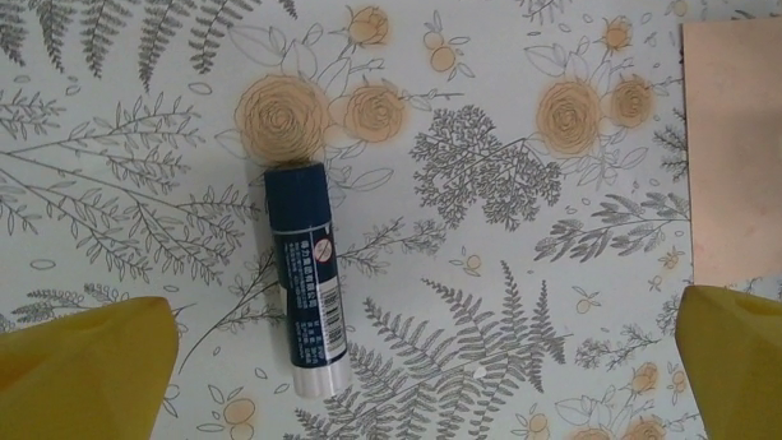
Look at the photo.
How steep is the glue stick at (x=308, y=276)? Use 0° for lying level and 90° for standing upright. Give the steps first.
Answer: Ends: upper (x=292, y=166); lower (x=327, y=397)
Axis, lower to upper (right, down, forward): x=-0.13, y=-0.96, z=-0.24
Up: x=0.27, y=0.20, z=-0.94
Result: 0 deg
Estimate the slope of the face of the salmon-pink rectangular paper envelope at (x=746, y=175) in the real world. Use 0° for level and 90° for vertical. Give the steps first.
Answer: Normal (right, down, forward): x=0.28, y=0.22, z=-0.94
Up: x=0.27, y=0.20, z=-0.94
Result: 1 deg
